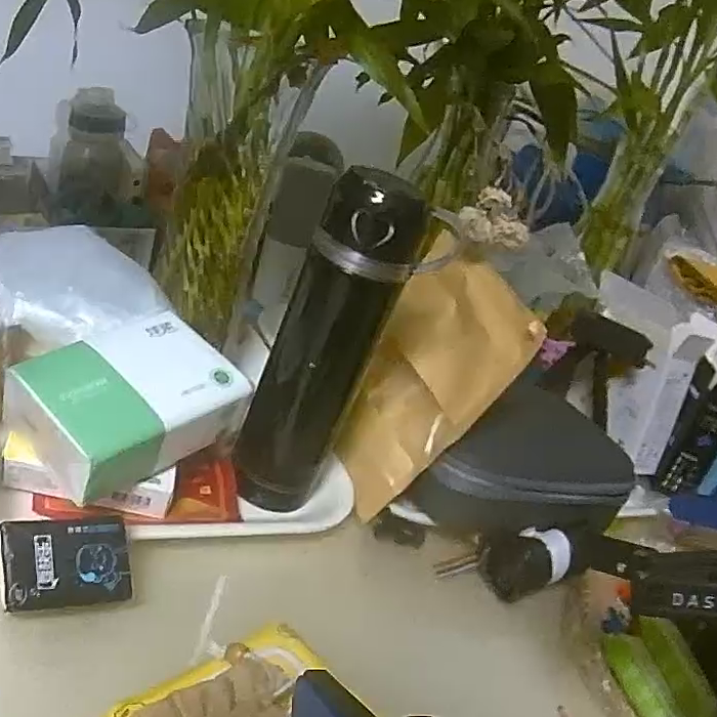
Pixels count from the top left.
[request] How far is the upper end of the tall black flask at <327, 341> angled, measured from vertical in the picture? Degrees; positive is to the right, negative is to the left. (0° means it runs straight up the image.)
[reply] 20
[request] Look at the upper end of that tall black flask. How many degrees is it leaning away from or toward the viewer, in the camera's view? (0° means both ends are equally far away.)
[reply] toward by 28°
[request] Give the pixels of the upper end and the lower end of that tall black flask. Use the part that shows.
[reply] <387, 172> and <262, 509>
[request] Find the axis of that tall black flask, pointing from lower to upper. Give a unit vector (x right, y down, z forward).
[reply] x=0.34, y=-0.82, z=-0.45
